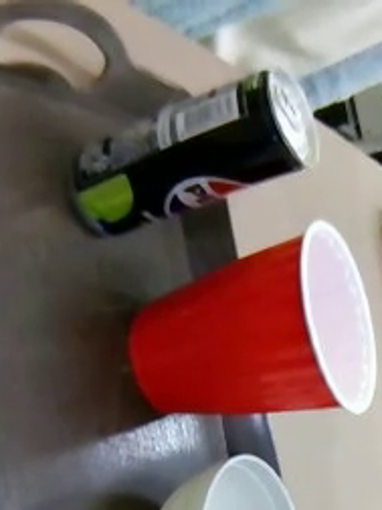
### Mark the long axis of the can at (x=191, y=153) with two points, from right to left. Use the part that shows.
(x=310, y=109) and (x=75, y=205)

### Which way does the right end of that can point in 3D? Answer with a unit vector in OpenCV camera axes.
x=0.86, y=-0.31, z=-0.41

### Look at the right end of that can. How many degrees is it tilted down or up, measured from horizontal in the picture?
22° up

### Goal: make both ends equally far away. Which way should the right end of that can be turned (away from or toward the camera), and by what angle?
turn it 22° away from the camera

